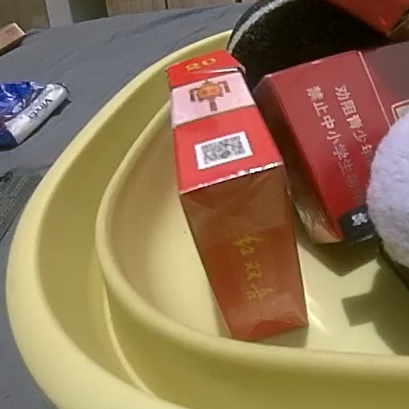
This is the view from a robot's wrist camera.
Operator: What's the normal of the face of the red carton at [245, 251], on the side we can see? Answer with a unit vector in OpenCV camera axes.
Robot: (0.11, 0.50, -0.86)
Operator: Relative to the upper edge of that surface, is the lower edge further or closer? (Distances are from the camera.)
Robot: further
